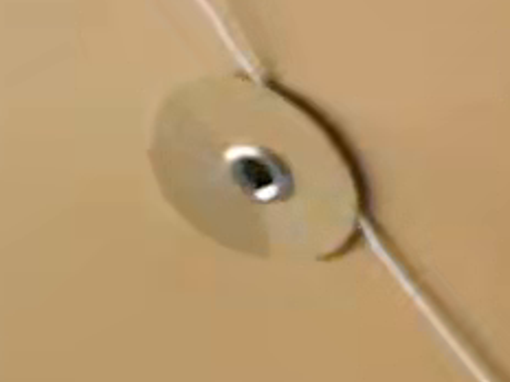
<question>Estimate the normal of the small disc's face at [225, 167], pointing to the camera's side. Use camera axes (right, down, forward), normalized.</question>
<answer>x=-0.51, y=0.53, z=-0.67</answer>
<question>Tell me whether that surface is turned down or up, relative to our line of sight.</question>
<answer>down</answer>
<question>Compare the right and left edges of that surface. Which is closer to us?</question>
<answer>right</answer>
